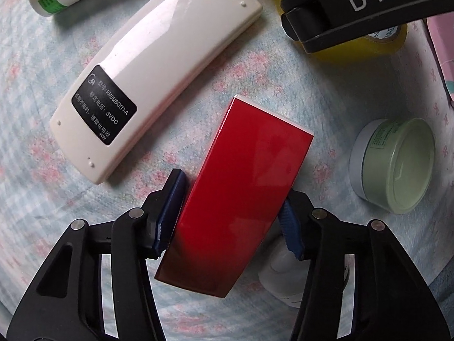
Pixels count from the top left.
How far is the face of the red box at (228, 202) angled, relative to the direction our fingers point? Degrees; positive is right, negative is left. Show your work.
Normal (right, down, forward): (0.10, 0.20, -0.97)
Fingers: (0.00, -0.47, 0.88)
Result: 6

